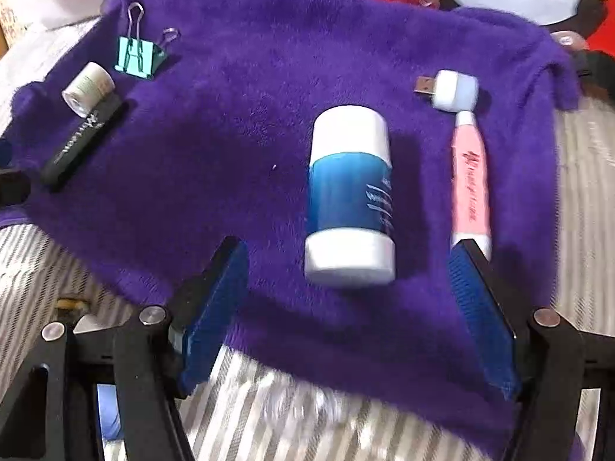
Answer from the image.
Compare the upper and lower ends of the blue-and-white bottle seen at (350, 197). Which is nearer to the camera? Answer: Lower
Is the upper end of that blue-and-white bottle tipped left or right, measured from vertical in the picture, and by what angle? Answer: 3 degrees right
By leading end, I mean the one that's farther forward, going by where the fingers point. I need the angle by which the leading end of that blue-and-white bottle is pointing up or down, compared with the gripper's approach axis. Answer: 42 degrees up
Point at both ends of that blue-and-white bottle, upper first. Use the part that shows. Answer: (356, 105) and (345, 288)
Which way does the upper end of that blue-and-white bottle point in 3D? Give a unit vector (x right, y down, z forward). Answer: [0.11, -0.93, 0.34]
